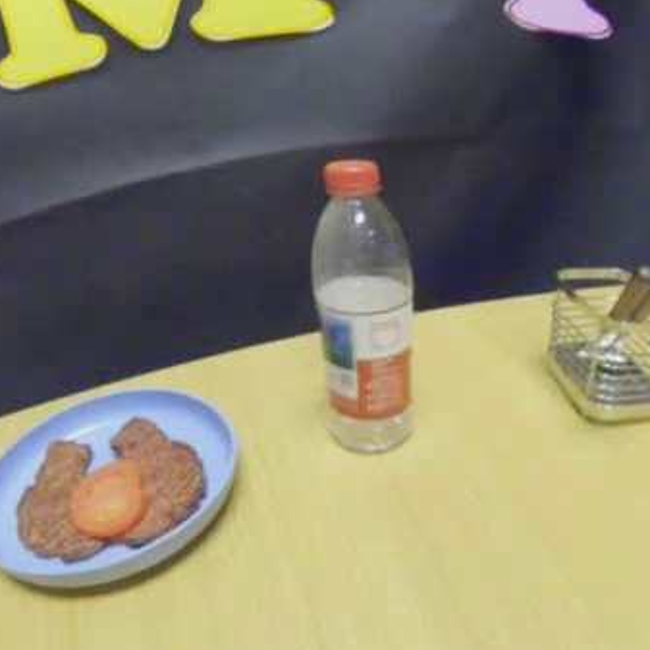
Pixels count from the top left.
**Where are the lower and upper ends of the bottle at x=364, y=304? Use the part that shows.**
x=373, y=452 and x=346, y=160

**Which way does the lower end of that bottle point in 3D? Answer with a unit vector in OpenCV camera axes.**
x=0.08, y=0.94, z=0.34

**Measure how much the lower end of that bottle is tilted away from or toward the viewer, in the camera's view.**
19° away from the viewer

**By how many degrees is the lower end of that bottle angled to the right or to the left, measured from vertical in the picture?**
5° to the right

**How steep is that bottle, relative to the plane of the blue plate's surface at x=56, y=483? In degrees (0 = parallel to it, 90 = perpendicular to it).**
81°

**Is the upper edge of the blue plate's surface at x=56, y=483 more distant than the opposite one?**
yes

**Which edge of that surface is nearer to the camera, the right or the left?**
the right edge

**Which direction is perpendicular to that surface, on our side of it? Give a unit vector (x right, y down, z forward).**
x=-0.11, y=-0.87, z=-0.48

